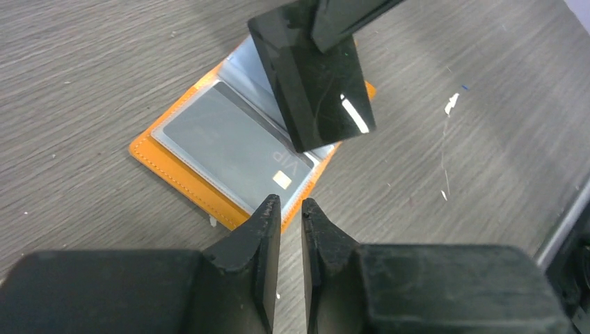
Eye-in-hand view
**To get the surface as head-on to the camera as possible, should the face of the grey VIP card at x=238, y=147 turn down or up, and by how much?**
turn it down by 20 degrees

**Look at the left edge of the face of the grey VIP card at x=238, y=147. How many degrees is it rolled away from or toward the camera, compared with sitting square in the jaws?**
toward by 21 degrees

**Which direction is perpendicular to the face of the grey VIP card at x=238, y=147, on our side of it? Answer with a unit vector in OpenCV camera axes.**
(0.35, -0.28, -0.89)

